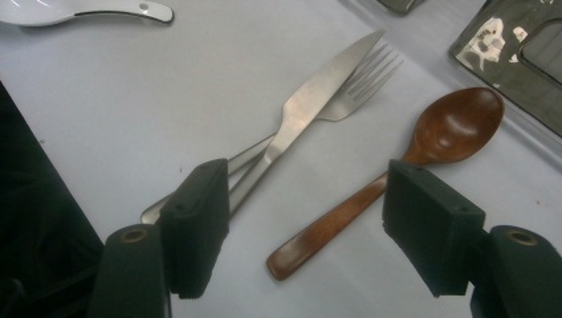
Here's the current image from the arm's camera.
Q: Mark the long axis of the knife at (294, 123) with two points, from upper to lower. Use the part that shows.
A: (371, 25) and (225, 211)
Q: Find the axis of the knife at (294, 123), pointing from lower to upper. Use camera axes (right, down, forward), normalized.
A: [0.60, -0.77, 0.20]
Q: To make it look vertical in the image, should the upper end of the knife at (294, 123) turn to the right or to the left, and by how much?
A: turn it 38 deg left
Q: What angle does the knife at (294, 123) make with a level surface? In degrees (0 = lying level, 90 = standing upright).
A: 5 deg
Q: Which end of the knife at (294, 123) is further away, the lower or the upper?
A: upper
